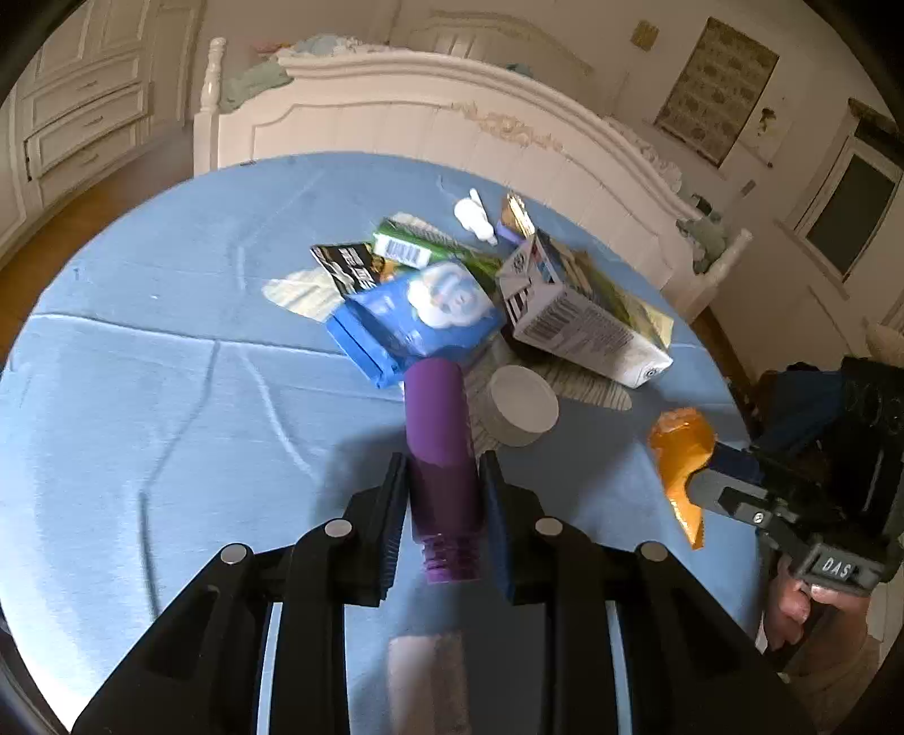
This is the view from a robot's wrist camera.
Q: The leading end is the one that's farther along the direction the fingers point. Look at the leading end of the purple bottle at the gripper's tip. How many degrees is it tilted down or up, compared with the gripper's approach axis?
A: up by 45°
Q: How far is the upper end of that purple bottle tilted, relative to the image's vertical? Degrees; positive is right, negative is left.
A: -6
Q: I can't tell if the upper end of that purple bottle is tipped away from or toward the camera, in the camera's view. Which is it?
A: away
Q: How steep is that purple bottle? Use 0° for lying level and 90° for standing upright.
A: 5°
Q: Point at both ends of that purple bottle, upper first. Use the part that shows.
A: (x=430, y=357) and (x=452, y=581)
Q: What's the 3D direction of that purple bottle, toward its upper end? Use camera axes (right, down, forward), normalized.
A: [-0.11, -0.85, 0.51]
